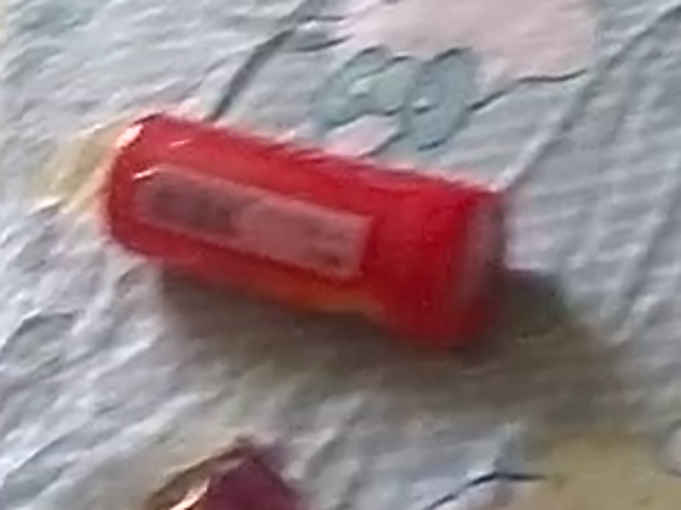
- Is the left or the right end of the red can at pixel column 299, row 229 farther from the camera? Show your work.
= Ends: left column 101, row 165; right column 502, row 286
Axis, right to left (right, down, forward): x=-0.87, y=-0.22, z=0.44
Result: the left end
